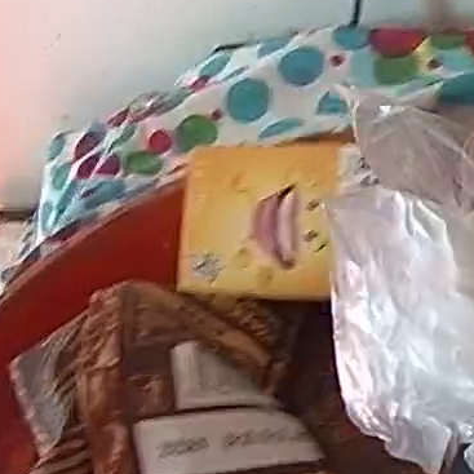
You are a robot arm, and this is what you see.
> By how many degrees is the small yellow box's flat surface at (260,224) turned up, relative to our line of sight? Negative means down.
13
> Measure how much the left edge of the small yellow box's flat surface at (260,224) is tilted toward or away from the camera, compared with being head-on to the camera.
23° away
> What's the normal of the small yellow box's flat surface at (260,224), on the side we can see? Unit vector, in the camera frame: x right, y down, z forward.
(-0.41, -0.19, -0.89)
